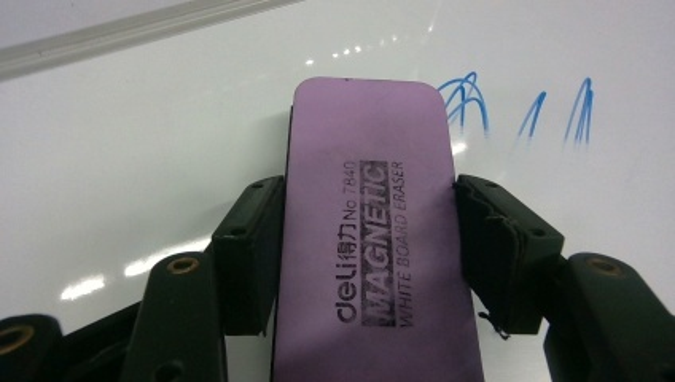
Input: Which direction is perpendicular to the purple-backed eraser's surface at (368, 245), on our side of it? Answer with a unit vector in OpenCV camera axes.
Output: (0.04, -0.40, -0.91)
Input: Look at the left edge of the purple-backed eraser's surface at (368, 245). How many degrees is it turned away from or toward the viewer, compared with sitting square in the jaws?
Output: 2° toward
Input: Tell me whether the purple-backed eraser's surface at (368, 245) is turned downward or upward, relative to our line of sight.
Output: up
